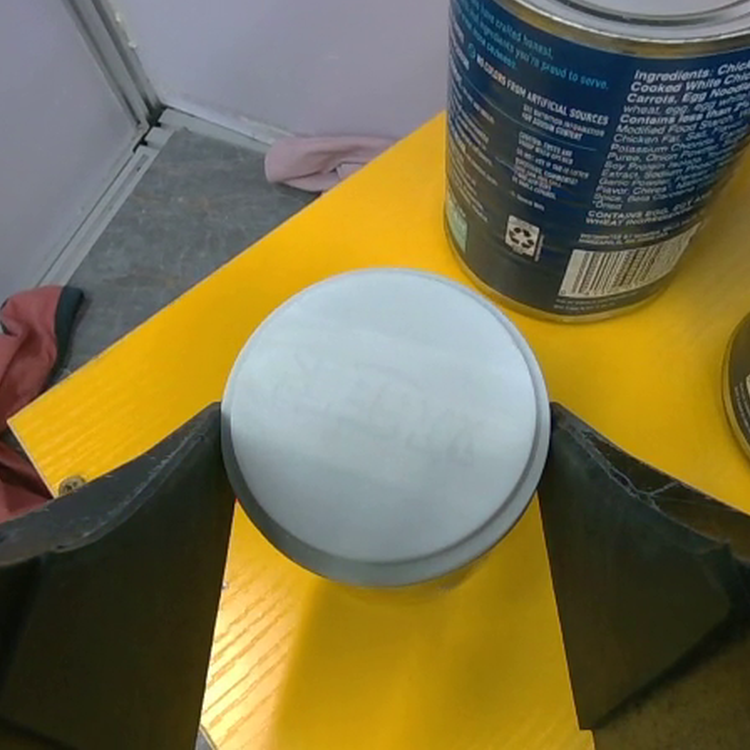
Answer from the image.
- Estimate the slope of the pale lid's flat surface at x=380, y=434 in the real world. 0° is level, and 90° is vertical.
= 1 deg
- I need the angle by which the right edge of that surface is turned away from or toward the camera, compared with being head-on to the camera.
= 5 deg toward the camera
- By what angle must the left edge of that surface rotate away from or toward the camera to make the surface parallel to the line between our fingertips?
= Turn it 4 deg toward the camera
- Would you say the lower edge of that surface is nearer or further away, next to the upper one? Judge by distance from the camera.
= Nearer
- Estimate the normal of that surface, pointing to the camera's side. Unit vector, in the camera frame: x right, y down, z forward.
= [-0.09, -0.37, -0.92]
